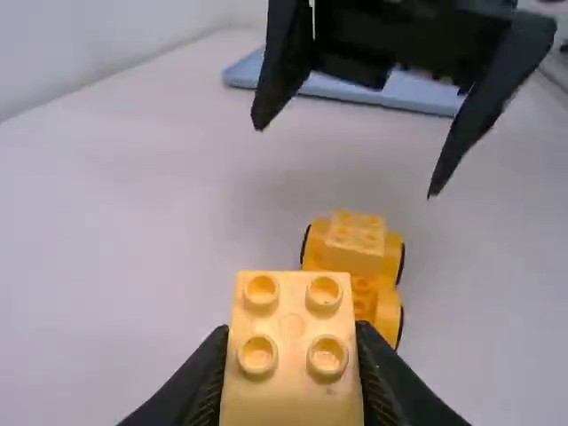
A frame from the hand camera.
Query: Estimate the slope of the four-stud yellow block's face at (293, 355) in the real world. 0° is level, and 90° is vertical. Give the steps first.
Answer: Normal (right, down, forward): (-0.04, -0.60, -0.80)
Up: (0.04, -0.79, -0.61)
Result: 16°
